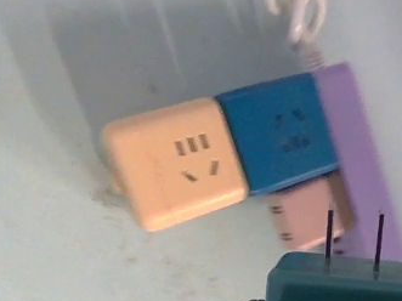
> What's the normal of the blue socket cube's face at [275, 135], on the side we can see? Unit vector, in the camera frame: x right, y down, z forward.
(0.28, -0.08, -0.96)
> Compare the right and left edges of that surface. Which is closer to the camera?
The left edge
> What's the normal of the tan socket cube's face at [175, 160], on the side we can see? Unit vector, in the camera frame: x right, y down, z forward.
(0.26, -0.05, -0.96)
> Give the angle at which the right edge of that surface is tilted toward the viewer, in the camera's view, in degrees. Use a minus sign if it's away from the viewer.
-12
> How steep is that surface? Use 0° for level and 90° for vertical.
3°
